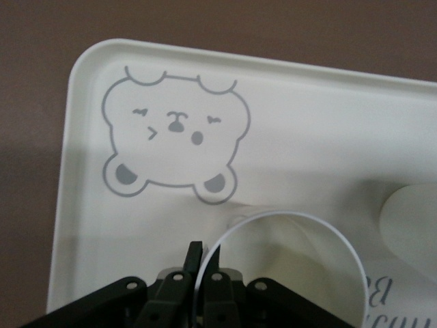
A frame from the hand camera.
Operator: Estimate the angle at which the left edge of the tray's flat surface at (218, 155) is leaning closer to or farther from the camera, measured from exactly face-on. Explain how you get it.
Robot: Normal (right, down, forward): (0.07, 0.01, -1.00)
Result: 4 deg closer to the camera
